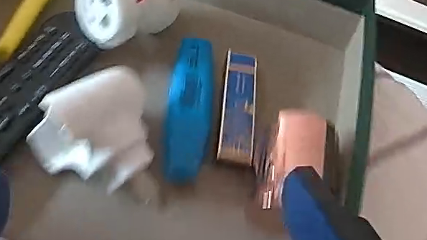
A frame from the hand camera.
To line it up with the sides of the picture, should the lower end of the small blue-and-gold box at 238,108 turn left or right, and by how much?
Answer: turn it 3 degrees right
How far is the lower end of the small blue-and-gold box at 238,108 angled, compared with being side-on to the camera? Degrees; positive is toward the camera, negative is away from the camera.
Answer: 37
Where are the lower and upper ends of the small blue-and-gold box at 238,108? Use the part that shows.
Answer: 235,166 and 241,50
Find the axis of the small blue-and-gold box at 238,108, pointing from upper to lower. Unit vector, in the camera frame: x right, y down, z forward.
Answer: [-0.08, 0.82, -0.56]
